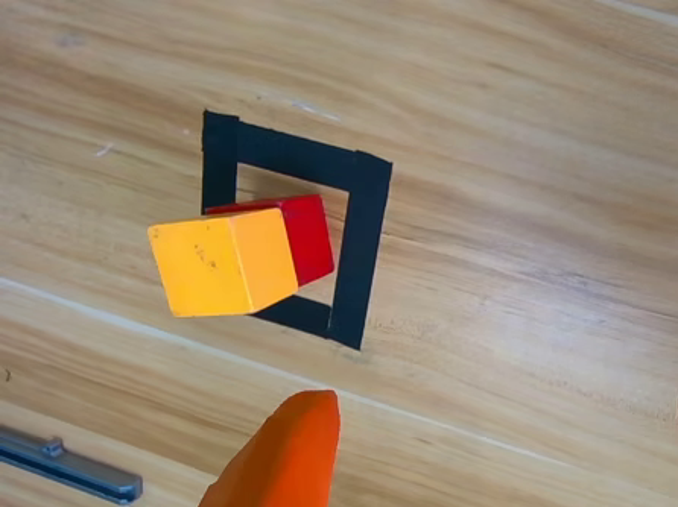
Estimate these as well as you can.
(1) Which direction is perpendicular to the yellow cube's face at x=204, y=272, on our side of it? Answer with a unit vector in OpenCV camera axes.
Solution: (-0.44, 0.20, -0.88)
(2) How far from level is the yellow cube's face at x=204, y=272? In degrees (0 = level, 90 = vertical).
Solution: 1 degree
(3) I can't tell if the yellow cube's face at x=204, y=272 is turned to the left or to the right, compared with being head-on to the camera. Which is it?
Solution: Left
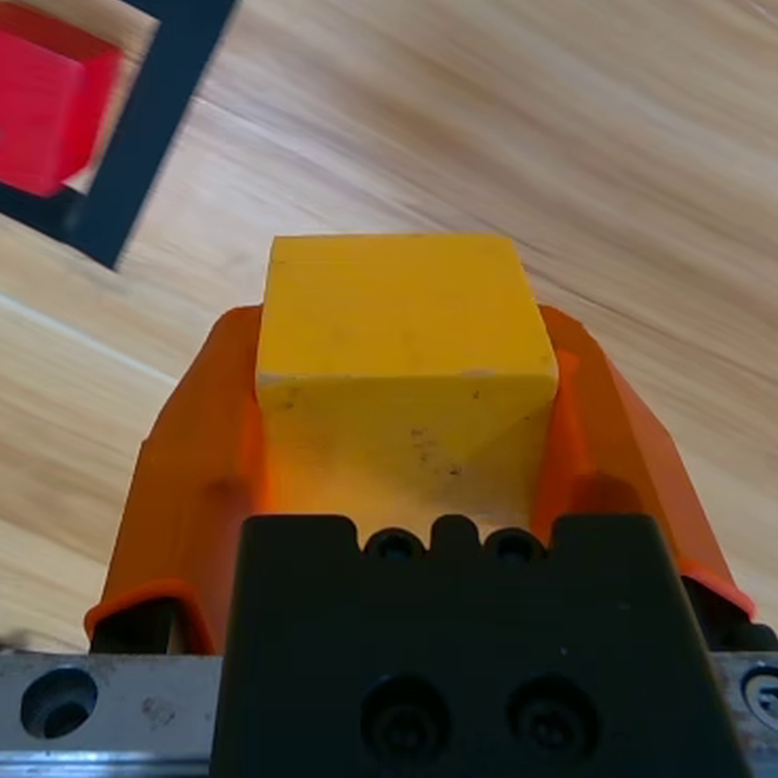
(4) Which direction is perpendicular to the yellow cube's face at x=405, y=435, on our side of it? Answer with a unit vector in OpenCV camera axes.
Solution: (0.03, 0.68, -0.74)
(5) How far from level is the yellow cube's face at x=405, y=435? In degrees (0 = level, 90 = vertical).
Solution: 14 degrees
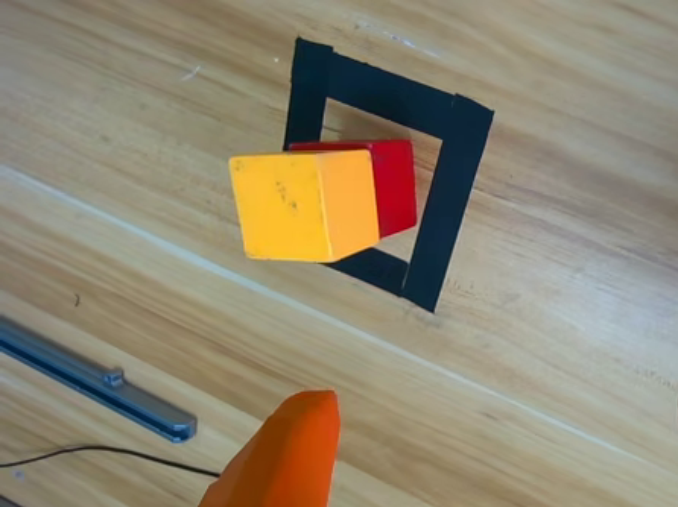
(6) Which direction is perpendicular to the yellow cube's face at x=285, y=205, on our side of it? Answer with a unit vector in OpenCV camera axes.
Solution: (-0.54, 0.22, -0.81)
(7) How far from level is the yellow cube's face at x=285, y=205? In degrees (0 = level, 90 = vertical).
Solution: 1 degree
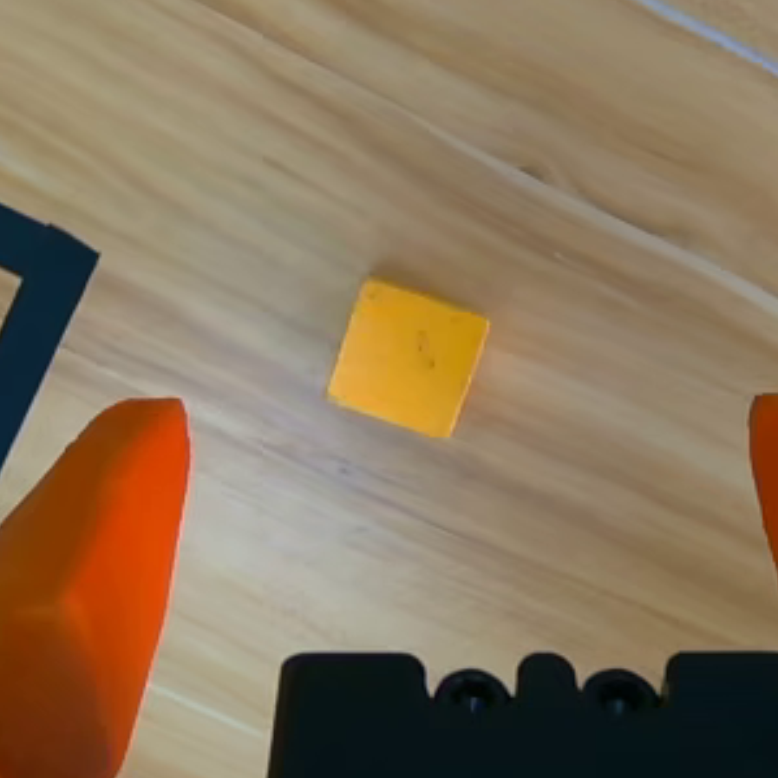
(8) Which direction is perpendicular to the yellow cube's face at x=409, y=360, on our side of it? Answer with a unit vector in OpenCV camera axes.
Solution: (-0.02, 0.16, -0.99)
